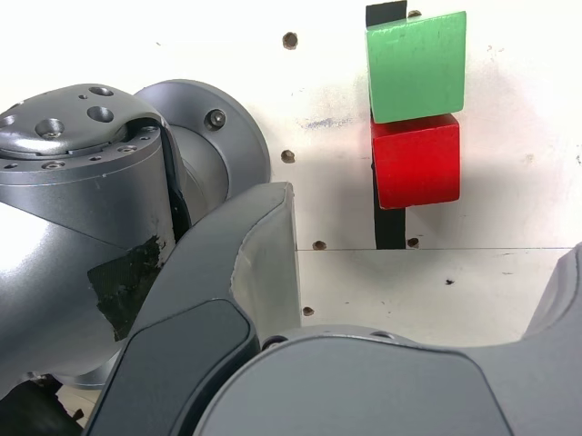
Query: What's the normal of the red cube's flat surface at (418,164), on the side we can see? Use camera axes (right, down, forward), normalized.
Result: [-0.14, 0.50, -0.86]
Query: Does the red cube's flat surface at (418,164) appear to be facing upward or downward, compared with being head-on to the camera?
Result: Down.
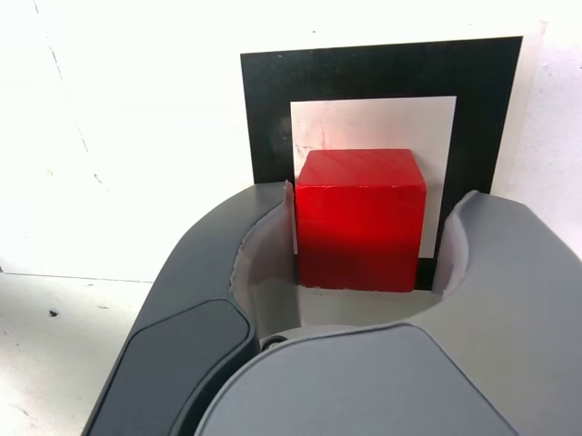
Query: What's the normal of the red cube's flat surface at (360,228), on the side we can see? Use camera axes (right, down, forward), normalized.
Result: [-0.21, 0.36, -0.91]
